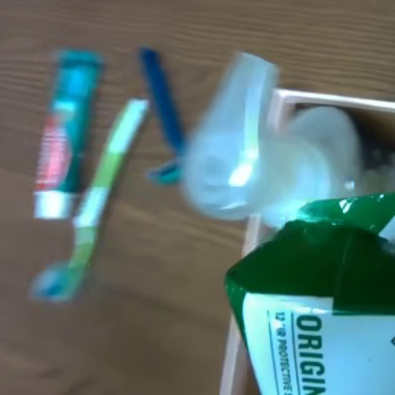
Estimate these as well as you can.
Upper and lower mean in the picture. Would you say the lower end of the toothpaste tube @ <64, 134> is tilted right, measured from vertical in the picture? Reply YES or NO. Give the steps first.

Ends: lower <49, 219>; upper <80, 48>
Result: NO

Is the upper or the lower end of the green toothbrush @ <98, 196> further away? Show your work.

Ends: lower <59, 302>; upper <135, 95>
Axis, upper to lower (right, down, forward): [-0.34, 0.92, 0.21]
Result: lower

